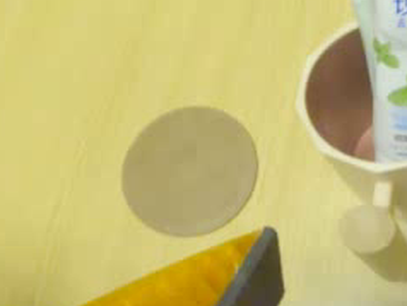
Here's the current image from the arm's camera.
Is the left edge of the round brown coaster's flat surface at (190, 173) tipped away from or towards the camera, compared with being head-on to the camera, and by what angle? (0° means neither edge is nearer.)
28° away from the camera.
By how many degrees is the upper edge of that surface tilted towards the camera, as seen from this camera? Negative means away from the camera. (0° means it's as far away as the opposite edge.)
-20
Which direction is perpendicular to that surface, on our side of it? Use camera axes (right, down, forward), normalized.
x=-0.43, y=-0.34, z=-0.84
